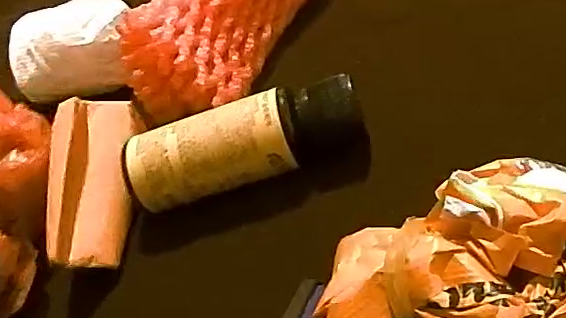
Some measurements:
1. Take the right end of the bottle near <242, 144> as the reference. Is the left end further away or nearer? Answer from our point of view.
further away
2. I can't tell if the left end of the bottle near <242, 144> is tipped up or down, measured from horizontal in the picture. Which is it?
down
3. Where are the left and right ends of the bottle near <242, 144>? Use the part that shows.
<127, 184> and <359, 105>
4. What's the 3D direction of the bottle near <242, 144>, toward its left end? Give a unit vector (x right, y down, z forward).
(-0.94, 0.31, 0.16)
